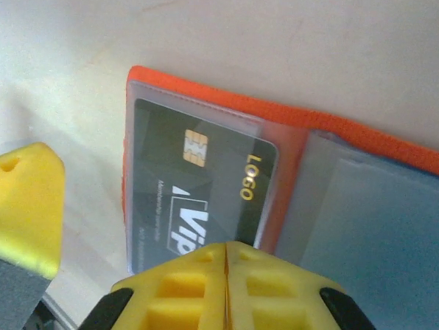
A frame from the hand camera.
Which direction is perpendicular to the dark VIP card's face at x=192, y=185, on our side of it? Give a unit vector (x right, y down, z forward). (-0.52, 0.33, -0.79)
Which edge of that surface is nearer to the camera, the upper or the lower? The upper edge.
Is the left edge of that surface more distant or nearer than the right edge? More distant.
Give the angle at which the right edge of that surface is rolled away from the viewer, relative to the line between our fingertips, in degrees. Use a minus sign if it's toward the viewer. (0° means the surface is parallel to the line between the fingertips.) -30
